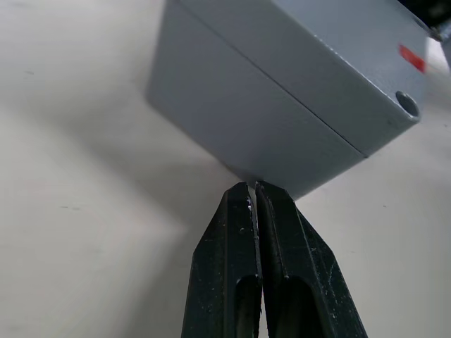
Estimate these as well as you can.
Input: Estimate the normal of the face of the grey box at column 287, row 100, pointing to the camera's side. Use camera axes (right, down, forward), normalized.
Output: [-0.46, 0.59, -0.67]
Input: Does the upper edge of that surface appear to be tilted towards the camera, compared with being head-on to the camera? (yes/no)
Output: yes
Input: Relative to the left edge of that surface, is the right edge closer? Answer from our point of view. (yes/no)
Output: yes
